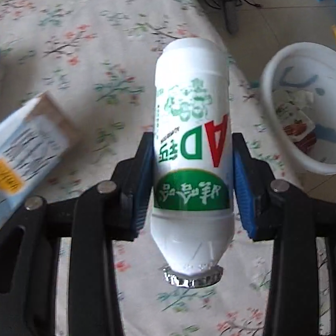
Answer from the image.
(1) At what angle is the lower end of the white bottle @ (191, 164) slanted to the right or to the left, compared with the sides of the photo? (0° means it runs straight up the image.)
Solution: Right by 1°
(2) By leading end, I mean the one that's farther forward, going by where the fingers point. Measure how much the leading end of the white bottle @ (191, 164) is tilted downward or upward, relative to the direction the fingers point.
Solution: Up by 50°
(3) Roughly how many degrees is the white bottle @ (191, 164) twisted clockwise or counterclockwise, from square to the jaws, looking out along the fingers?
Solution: CCW by 1°
